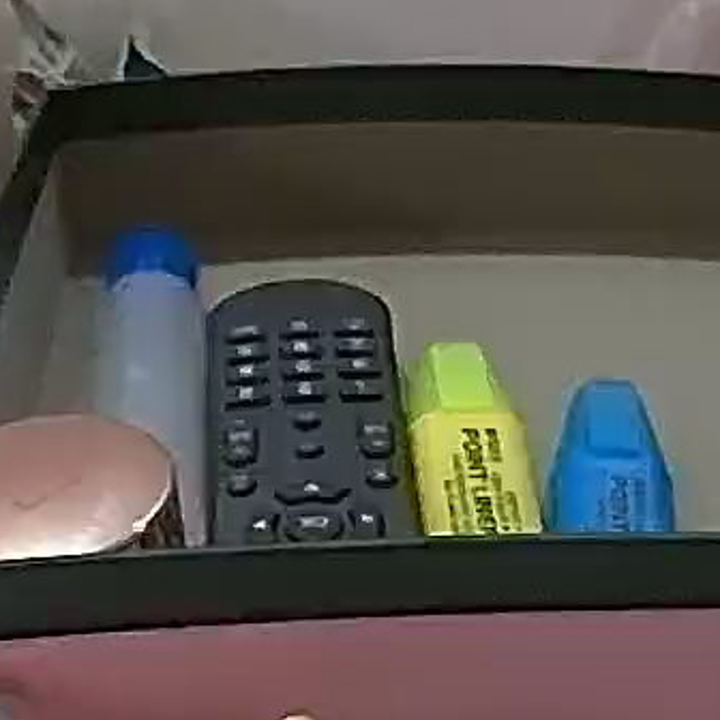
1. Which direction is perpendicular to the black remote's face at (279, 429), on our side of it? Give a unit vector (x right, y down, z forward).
(-0.07, -0.83, -0.55)
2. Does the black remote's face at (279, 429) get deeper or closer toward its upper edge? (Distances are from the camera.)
Deeper.
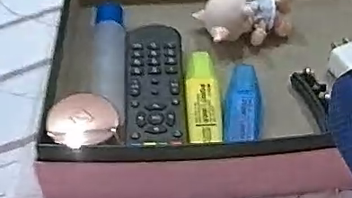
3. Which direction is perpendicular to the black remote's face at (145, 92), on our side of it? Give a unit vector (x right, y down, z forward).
(-0.01, -0.64, -0.77)
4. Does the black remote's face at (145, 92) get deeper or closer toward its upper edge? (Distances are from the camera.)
Deeper.
